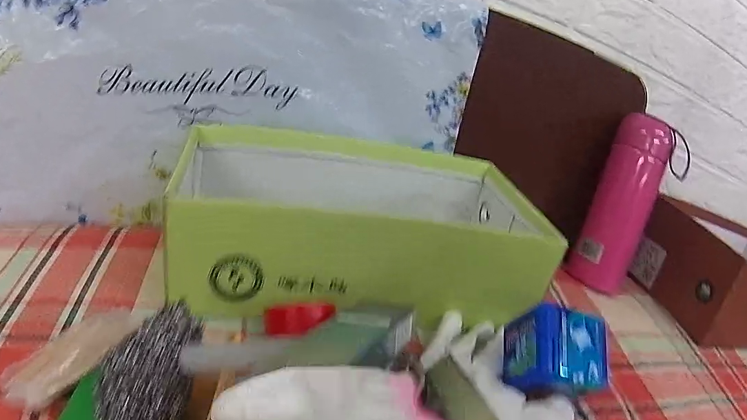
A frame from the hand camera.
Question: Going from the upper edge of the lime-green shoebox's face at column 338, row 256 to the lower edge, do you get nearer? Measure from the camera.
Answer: no

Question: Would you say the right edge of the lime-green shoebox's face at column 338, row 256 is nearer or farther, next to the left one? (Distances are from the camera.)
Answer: farther

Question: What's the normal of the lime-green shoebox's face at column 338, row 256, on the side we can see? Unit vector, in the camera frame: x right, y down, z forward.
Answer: x=0.18, y=0.45, z=-0.87

